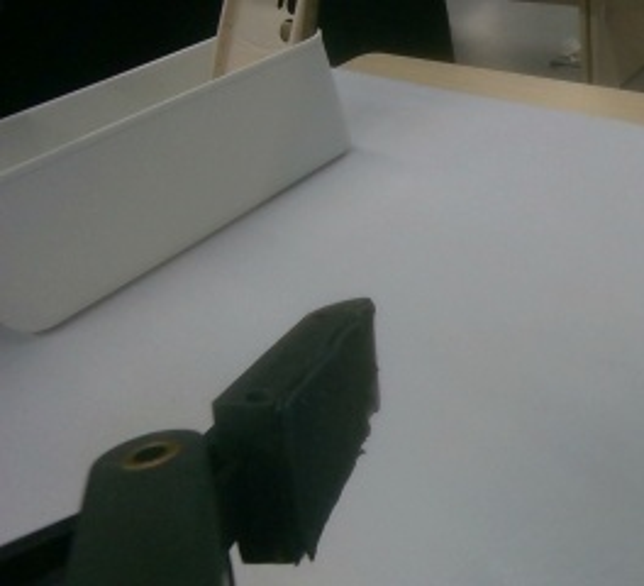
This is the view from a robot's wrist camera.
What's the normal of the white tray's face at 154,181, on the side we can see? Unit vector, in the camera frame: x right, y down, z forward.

x=0.55, y=0.38, z=-0.74

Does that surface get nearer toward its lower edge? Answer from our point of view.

no

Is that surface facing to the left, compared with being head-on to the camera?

no

